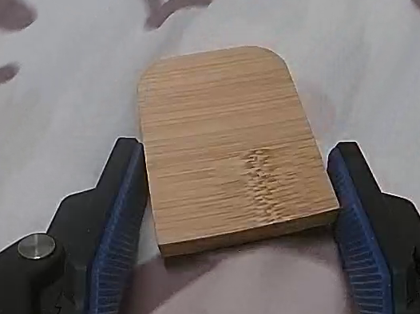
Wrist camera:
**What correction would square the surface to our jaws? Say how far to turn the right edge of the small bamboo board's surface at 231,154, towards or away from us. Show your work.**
Normal (right, down, forward): x=-0.04, y=-0.48, z=-0.88
Line between the fingertips: x=1.00, y=0.01, z=-0.05
Result: 0 degrees

